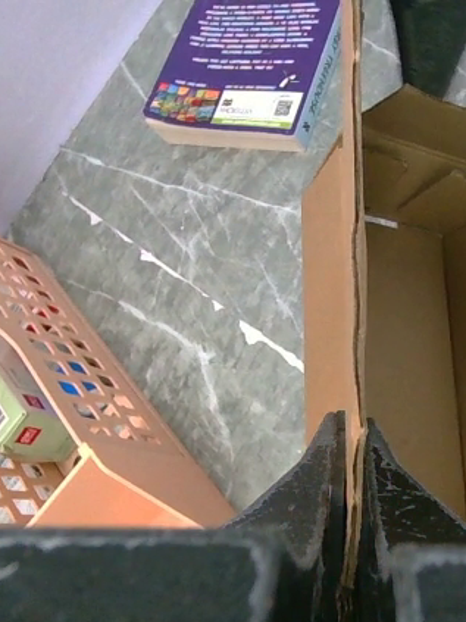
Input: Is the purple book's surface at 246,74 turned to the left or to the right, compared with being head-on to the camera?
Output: left
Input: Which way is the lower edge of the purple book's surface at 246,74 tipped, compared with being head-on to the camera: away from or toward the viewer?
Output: toward
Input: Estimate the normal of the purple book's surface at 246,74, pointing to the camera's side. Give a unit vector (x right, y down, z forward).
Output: x=-0.50, y=-0.32, z=-0.80
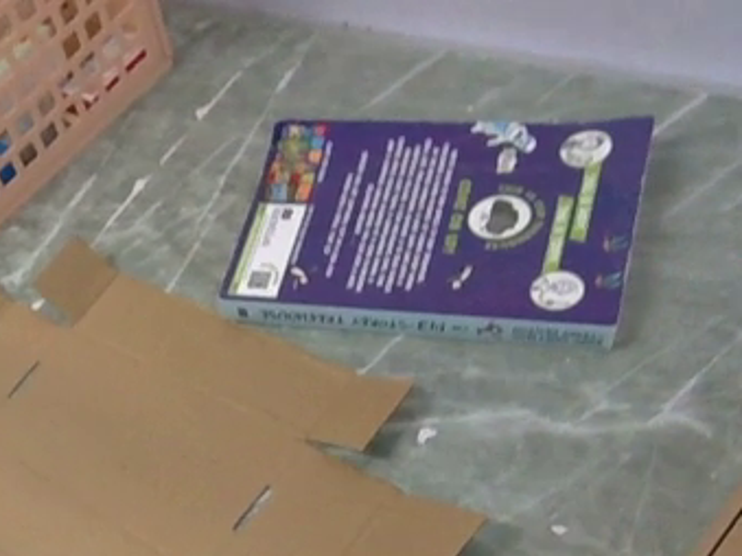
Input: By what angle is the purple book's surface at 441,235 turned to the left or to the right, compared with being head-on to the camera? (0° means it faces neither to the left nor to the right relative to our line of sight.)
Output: 3° left
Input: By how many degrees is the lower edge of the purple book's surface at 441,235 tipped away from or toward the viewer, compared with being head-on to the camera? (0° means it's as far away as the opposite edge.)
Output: 41° toward
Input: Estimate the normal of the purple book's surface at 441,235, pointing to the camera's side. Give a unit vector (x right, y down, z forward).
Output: x=-0.09, y=-0.63, z=-0.77
